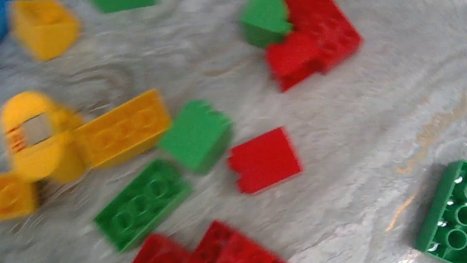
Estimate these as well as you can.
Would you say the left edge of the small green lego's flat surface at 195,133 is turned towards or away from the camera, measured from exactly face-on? Away.
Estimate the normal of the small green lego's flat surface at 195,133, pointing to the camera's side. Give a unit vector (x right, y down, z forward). [-0.18, -0.23, -0.96]
